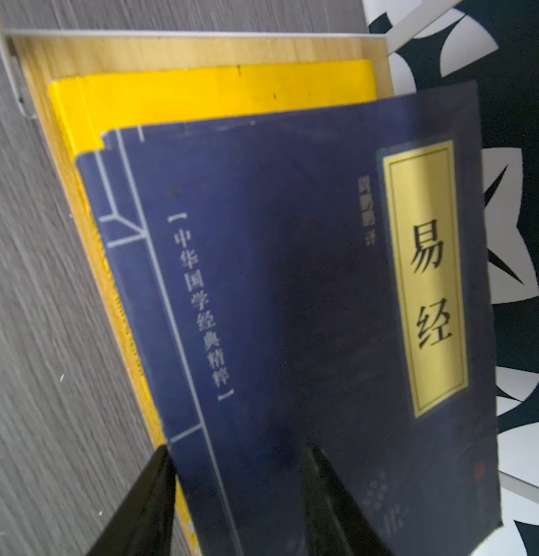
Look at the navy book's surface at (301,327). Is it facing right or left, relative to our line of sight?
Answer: Right.
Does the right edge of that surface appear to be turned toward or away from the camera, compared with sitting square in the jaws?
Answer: Away.
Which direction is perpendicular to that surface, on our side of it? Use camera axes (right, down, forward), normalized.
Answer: x=0.46, y=0.07, z=-0.89
